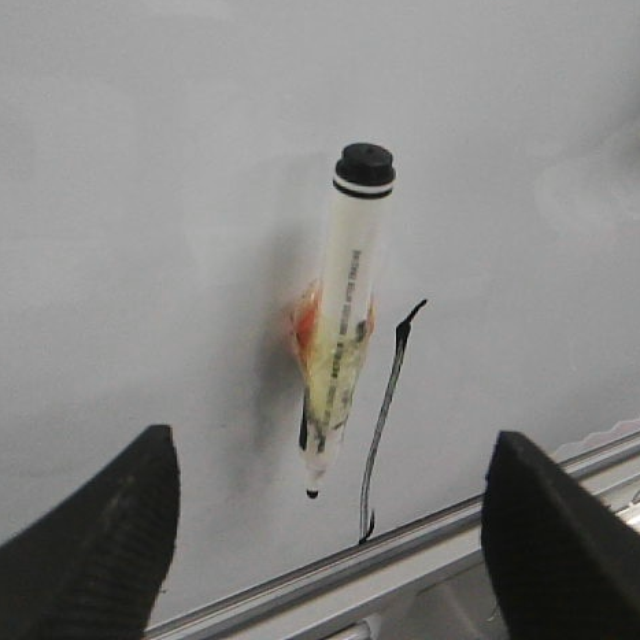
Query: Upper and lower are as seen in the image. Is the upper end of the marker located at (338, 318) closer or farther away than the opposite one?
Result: closer
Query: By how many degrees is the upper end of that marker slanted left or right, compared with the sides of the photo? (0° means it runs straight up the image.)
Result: 10 degrees right
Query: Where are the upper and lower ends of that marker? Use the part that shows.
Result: (368, 143) and (308, 497)
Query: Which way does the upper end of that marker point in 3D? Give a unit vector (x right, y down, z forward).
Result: [0.11, -0.77, -0.63]
